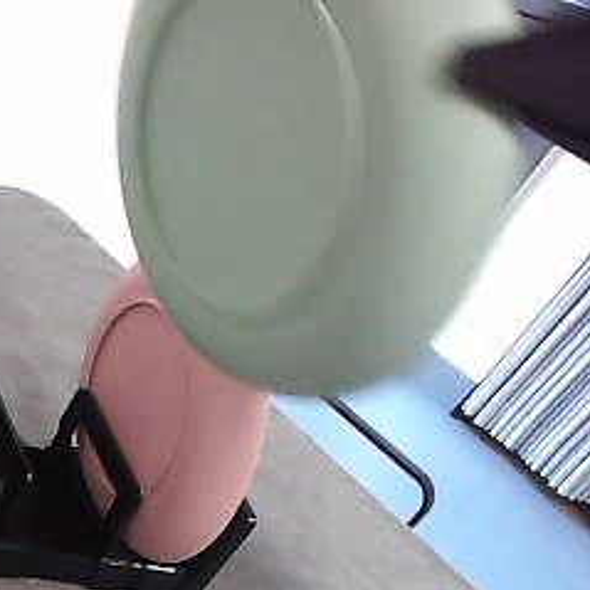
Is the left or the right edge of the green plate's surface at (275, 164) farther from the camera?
left
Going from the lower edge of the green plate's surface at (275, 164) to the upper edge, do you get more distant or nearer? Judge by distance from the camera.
nearer
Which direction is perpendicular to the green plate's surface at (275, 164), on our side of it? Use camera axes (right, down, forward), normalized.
x=-0.70, y=0.21, z=-0.68
